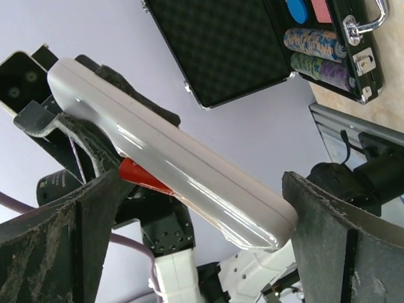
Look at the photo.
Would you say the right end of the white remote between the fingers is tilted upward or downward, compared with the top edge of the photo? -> Down
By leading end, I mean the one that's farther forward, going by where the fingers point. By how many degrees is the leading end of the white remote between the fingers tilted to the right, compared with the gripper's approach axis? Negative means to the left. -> -52
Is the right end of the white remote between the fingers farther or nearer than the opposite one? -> Nearer
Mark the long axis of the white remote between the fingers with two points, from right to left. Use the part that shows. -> 287,242 and 51,67
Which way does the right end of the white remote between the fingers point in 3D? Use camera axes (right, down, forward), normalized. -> (0.78, 0.55, -0.29)
